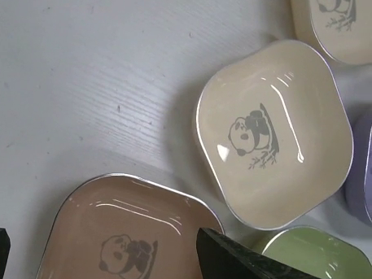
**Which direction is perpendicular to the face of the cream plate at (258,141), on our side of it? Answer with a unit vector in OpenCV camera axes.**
x=0.46, y=-0.11, z=-0.88

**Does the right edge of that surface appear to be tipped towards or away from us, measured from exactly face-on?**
Away.

